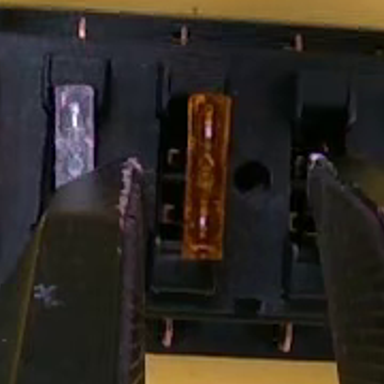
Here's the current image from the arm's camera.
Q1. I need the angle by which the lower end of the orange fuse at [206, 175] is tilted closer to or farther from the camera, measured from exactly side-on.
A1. 0°.

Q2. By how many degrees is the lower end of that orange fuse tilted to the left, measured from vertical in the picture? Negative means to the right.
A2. 2

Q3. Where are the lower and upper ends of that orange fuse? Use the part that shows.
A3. [203, 259] and [208, 92]

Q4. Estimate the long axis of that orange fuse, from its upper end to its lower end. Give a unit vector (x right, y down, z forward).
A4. [-0.03, 1.00, 0.01]

